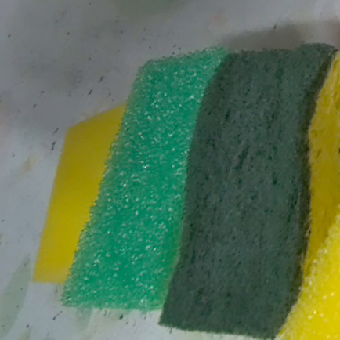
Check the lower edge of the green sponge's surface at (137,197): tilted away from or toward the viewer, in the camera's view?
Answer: Toward the viewer
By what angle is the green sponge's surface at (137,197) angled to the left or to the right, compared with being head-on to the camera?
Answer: To the left by 61 degrees
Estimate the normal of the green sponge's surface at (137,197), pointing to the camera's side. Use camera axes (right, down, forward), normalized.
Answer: (-0.84, -0.22, -0.50)
